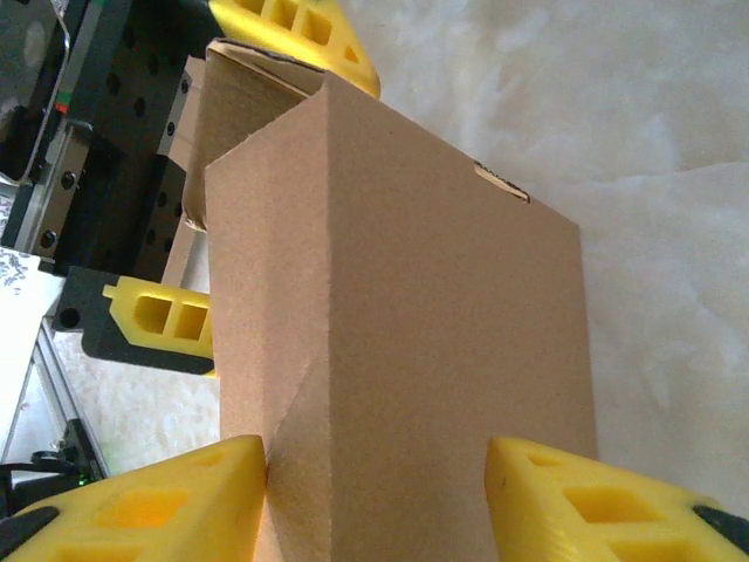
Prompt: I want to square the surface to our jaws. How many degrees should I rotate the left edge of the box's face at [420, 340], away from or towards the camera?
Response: turn it away from the camera by 48 degrees

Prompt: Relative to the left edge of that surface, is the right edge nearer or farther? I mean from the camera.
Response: farther

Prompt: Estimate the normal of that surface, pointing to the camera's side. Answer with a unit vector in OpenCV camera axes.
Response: [0.74, -0.11, -0.66]

